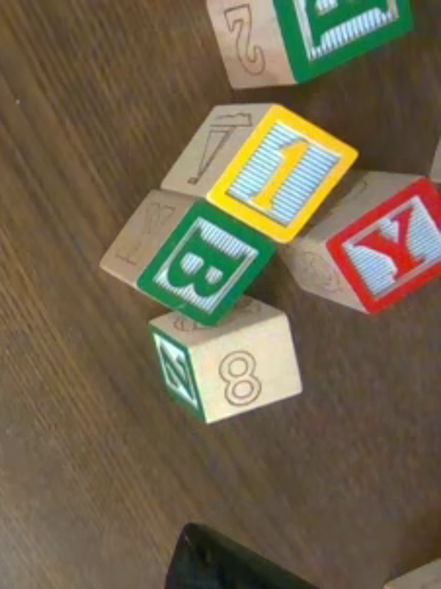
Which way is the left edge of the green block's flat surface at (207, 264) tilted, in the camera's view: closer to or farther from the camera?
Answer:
Closer.
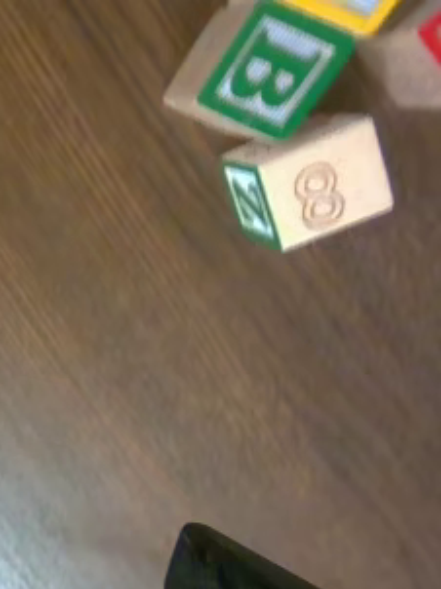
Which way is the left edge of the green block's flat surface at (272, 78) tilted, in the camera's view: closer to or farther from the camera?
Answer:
Closer.
